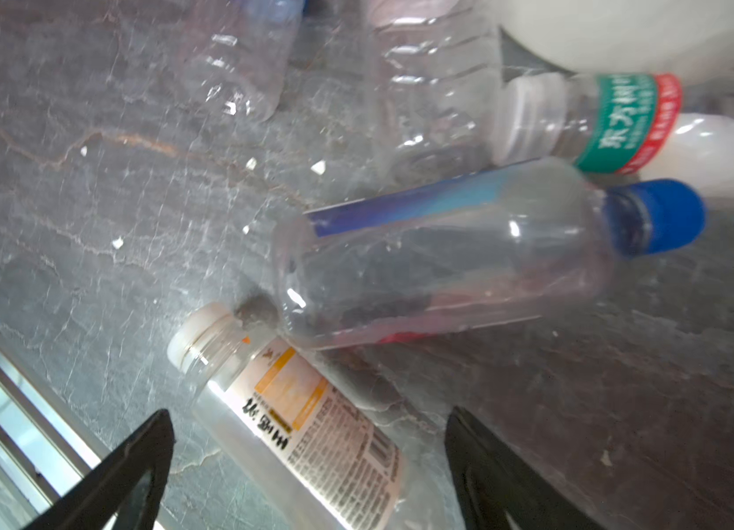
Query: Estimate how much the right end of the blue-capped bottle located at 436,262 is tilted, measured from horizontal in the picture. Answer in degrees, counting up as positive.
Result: 13
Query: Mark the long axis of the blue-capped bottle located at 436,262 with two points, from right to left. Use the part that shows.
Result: 701,199 and 275,300
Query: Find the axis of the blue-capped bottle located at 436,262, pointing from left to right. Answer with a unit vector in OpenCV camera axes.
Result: (0.97, -0.23, 0.00)
